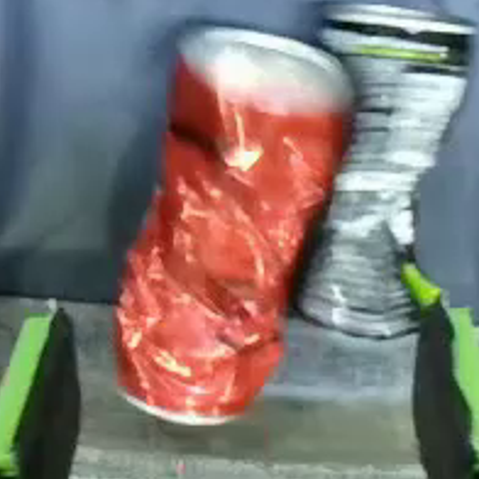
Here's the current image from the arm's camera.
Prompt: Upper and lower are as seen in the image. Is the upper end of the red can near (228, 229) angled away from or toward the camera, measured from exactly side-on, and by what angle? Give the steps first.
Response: Ends: upper (278, 35); lower (175, 422)
Axis, lower to upper (right, down, forward): (0.24, -0.90, -0.37)
Result: 23 deg toward

